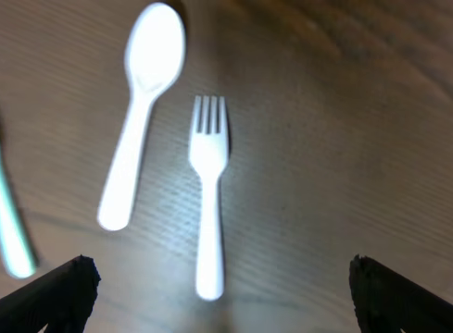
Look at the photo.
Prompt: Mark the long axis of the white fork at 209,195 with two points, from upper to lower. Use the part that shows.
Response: 208,96 and 210,300

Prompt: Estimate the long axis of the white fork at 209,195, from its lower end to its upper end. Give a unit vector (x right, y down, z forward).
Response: x=0.01, y=-0.93, z=-0.36

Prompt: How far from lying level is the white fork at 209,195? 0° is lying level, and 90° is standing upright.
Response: 3°.

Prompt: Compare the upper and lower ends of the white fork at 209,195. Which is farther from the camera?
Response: Lower.

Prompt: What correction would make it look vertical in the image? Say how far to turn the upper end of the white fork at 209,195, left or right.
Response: Turn it right by 1°.

